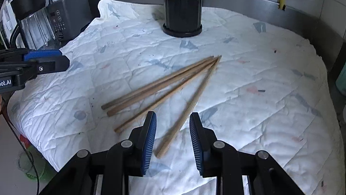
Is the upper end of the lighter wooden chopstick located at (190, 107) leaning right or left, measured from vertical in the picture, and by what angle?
right by 32 degrees
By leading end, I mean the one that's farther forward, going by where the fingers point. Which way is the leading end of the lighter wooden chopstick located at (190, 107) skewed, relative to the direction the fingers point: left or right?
right
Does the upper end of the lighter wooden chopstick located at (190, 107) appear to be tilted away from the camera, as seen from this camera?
yes
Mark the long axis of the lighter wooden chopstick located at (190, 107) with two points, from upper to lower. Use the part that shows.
(220, 55) and (157, 157)
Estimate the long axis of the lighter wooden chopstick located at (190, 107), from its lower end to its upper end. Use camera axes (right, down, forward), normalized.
(0.51, -0.67, 0.55)
